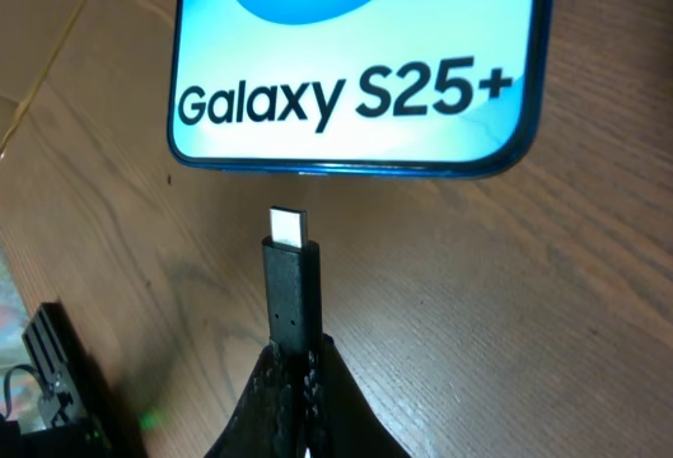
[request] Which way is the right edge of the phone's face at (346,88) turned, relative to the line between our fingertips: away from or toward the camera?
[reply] Toward.
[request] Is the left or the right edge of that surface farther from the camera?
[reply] Left.
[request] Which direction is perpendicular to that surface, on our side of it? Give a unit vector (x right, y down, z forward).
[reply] [-0.37, -0.05, -0.93]
